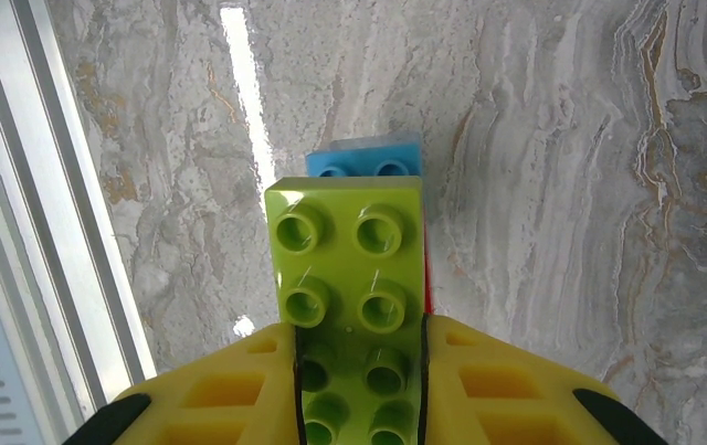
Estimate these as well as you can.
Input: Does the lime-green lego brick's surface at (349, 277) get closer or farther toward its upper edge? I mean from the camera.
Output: closer
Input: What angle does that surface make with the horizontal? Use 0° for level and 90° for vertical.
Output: 2 degrees
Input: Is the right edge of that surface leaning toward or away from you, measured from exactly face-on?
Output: toward me
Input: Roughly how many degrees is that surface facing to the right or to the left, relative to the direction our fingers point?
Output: 8 degrees to the left
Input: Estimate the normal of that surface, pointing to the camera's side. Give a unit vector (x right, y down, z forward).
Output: (-0.14, 0.32, -0.93)
